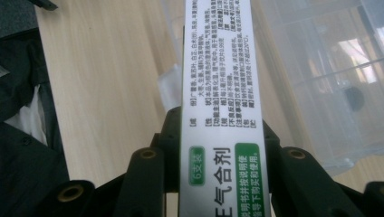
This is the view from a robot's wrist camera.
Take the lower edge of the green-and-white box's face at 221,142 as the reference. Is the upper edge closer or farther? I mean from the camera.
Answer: farther
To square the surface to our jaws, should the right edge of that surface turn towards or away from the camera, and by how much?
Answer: turn it 1° towards the camera
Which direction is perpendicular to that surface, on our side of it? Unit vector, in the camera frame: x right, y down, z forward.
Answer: [0.03, -0.32, -0.95]
